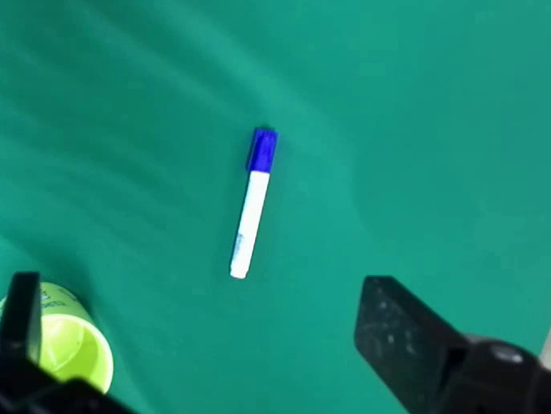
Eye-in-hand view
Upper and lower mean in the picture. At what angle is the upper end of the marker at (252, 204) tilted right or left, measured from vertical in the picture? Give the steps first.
Ends: upper (268, 128); lower (237, 278)
Result: Right by 12°.
